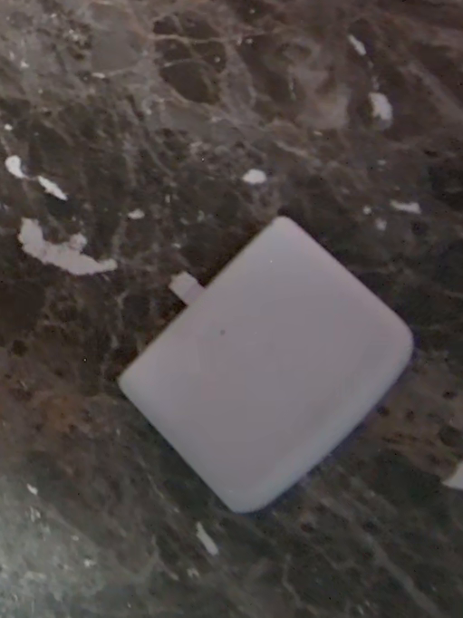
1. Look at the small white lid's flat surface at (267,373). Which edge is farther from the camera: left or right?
right
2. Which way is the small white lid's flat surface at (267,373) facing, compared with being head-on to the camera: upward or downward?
down
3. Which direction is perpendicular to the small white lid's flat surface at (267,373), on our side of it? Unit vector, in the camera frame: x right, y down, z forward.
[0.34, 0.11, -0.93]
